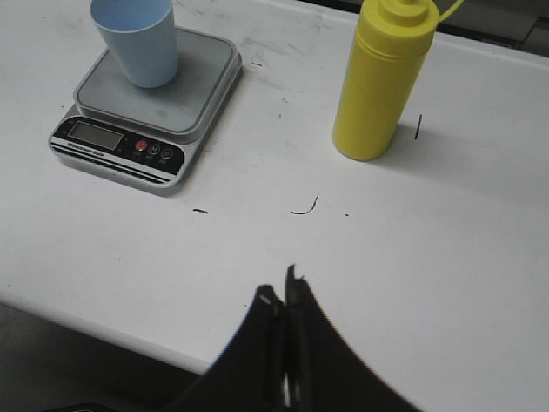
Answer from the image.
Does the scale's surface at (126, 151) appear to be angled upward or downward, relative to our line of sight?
Up
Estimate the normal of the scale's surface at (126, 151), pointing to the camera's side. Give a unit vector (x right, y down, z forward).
x=-0.03, y=-0.37, z=-0.93
